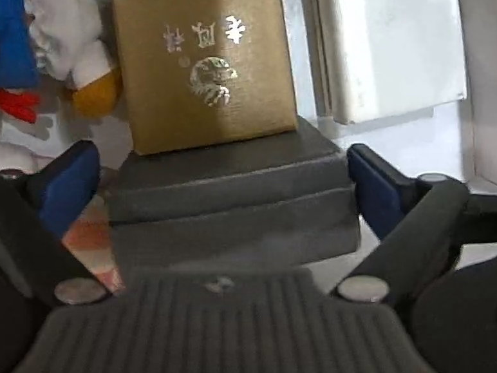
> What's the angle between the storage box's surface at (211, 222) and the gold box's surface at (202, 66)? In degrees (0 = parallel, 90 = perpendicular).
7 deg
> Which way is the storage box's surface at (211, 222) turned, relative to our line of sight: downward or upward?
down
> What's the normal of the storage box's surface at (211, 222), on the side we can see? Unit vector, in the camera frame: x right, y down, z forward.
[0.13, 0.09, -0.99]
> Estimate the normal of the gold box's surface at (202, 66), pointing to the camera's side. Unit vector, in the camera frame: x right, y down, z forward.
[0.19, 0.20, -0.96]
